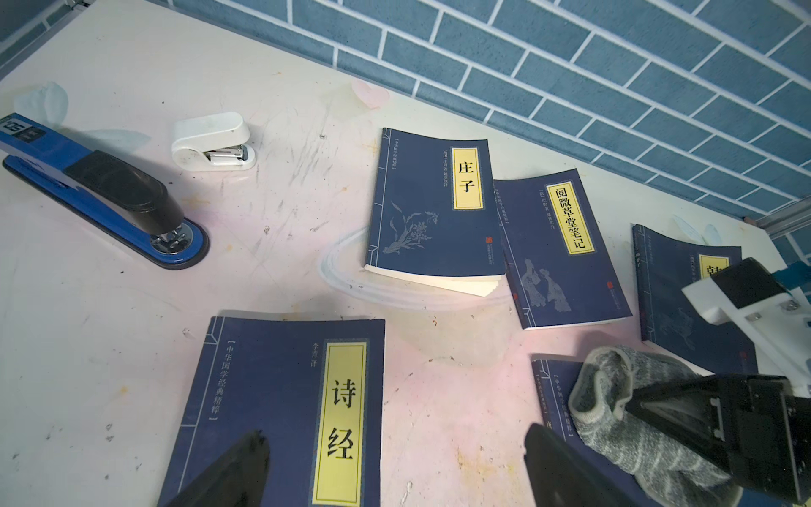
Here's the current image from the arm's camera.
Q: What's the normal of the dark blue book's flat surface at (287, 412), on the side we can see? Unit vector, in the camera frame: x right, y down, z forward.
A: x=0.04, y=-0.52, z=-0.85
